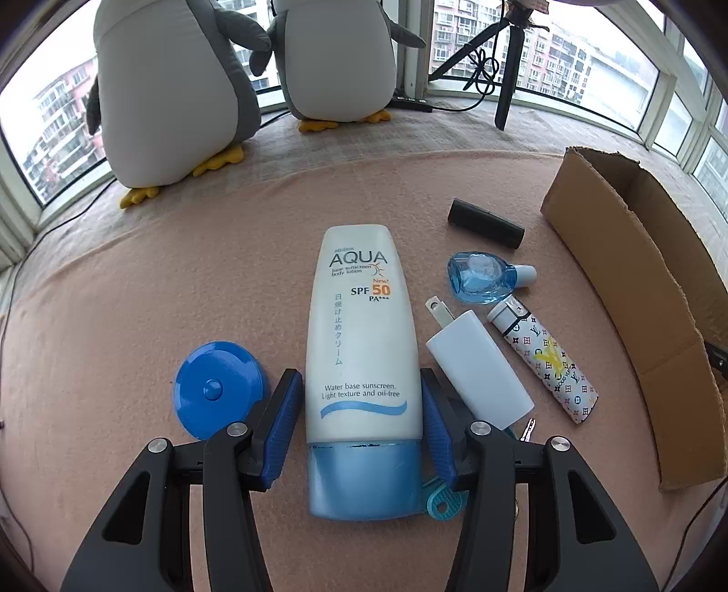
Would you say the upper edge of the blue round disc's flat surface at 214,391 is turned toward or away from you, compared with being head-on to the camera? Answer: away
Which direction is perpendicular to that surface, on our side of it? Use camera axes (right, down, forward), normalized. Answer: [0.01, -0.53, -0.85]
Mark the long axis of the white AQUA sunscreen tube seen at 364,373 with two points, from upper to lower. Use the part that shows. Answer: 363,225 and 365,520
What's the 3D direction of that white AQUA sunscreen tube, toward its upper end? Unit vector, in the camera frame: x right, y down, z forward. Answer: [-0.01, -0.84, 0.55]
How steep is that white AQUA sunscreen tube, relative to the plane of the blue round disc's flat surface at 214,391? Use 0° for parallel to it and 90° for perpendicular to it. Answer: 2 degrees
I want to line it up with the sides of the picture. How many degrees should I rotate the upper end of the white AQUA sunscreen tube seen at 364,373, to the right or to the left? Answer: 0 degrees
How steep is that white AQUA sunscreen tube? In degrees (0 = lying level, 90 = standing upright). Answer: 2 degrees
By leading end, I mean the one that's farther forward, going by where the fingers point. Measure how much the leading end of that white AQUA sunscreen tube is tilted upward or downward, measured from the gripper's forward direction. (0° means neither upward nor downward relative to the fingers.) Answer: 43 degrees up
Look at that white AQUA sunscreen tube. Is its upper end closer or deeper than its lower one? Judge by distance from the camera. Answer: deeper
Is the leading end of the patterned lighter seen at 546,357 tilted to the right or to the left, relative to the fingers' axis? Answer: left
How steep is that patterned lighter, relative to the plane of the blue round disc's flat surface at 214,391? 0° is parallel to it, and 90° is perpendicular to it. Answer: 0 degrees
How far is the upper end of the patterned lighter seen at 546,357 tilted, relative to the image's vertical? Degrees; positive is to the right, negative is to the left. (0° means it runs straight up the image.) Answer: -39
